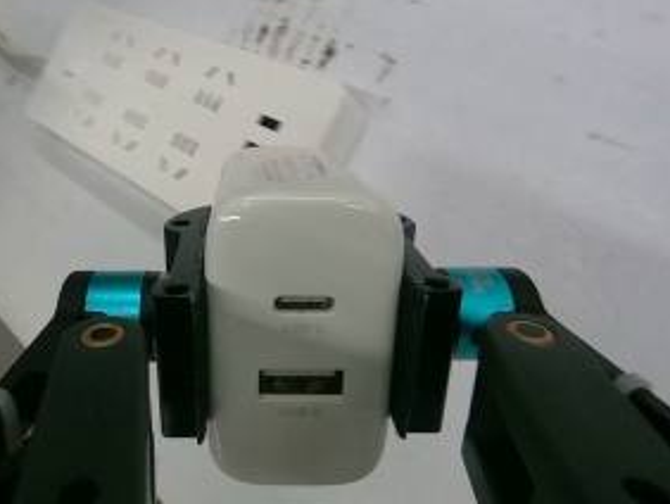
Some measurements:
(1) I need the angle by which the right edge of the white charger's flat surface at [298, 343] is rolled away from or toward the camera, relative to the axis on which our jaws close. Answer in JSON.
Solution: {"direction": "toward", "degrees": 2}
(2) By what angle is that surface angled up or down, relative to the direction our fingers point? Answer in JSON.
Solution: {"direction": "up", "degrees": 2}
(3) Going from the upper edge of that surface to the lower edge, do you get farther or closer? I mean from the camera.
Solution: Farther
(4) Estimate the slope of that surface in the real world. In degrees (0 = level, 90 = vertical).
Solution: 42°
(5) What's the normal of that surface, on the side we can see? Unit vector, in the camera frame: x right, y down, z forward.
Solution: (0.16, 0.34, -0.93)
